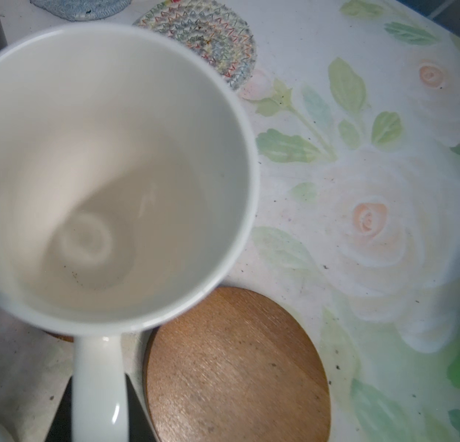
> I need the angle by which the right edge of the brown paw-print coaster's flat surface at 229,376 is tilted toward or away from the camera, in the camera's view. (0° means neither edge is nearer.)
28° away.
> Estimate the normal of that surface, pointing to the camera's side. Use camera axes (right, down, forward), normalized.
[0.48, -0.27, -0.83]
